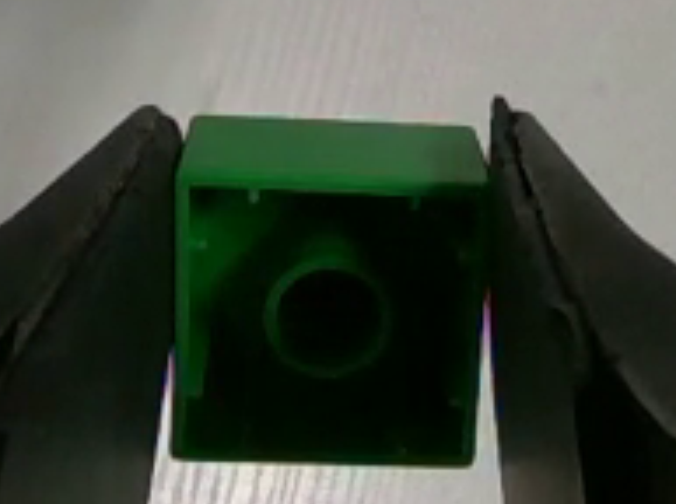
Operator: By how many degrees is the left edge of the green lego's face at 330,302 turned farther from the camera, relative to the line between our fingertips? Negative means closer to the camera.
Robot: -3
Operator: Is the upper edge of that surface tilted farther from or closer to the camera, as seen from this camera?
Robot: Closer
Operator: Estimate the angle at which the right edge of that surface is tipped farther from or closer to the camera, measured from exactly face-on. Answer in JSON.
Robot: {"direction": "farther", "degrees": 1}
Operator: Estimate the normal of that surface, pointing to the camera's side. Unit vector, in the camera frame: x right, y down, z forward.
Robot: x=0.01, y=0.39, z=-0.92
